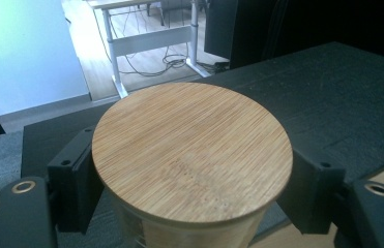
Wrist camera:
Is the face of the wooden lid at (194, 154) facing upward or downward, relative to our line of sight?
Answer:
Up.
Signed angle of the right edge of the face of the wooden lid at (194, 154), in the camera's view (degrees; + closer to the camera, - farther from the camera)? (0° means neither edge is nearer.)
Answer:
-8
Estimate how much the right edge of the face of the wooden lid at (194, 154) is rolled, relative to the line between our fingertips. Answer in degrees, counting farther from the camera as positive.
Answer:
0
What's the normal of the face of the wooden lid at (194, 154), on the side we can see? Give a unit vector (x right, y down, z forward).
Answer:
[0.09, -0.74, -0.67]
